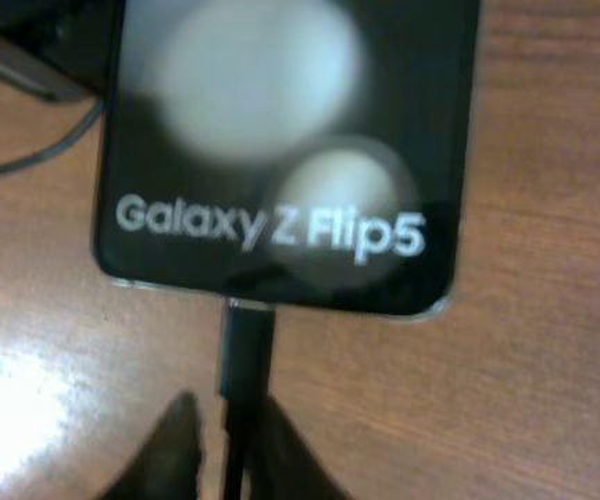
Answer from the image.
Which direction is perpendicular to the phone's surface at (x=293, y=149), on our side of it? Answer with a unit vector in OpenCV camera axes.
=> x=-0.06, y=-0.03, z=-1.00
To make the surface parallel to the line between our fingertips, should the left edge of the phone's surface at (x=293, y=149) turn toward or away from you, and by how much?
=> turn it toward me by 12 deg
